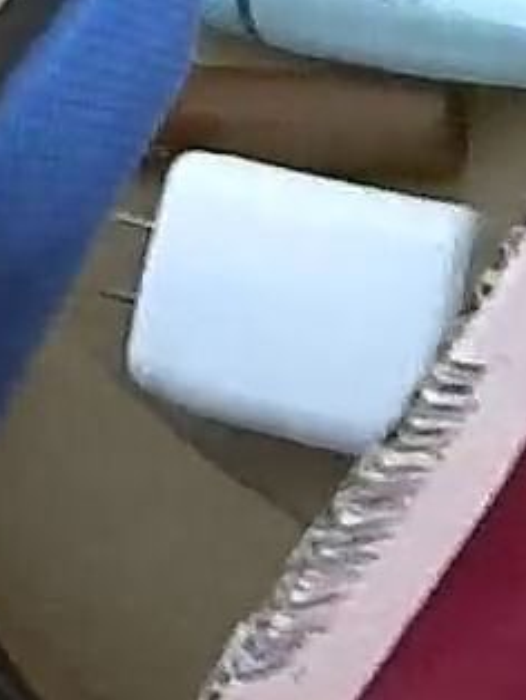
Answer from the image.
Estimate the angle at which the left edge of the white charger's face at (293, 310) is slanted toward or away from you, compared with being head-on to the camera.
away by 23 deg
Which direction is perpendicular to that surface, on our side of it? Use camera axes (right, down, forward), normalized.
(-0.41, -0.10, -0.91)
